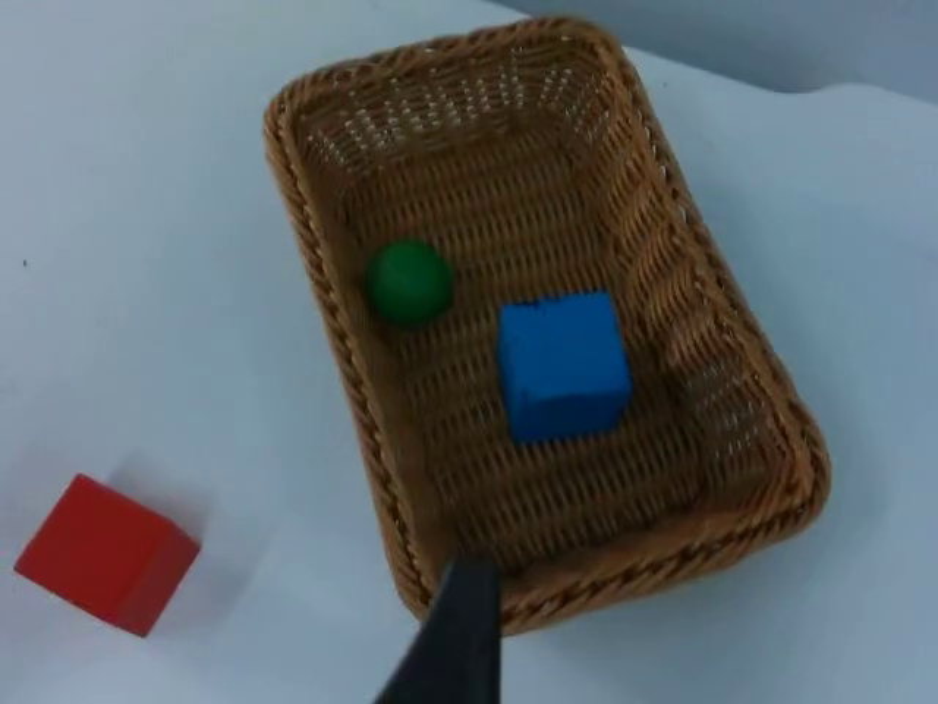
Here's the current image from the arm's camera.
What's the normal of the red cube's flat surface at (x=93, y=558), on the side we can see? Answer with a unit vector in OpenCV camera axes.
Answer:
[0.03, -0.41, -0.91]
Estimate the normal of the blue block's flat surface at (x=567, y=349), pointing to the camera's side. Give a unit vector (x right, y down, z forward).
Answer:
[0.02, -0.43, -0.90]
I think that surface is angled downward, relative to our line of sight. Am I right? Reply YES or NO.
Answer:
NO
